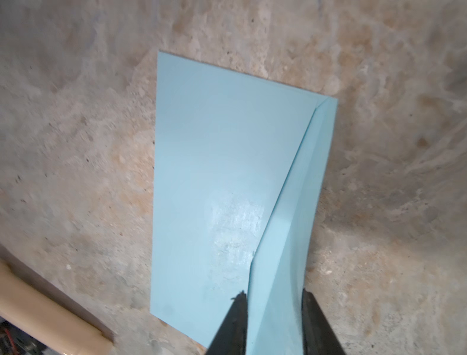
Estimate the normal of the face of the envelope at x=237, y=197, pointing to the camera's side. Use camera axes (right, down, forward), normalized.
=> x=-0.50, y=0.21, z=-0.84
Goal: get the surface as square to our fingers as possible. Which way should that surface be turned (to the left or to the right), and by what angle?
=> Turn it 20 deg to the right.
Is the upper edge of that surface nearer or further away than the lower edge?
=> Nearer.
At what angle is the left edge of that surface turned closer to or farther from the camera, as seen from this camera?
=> 30 deg farther from the camera.
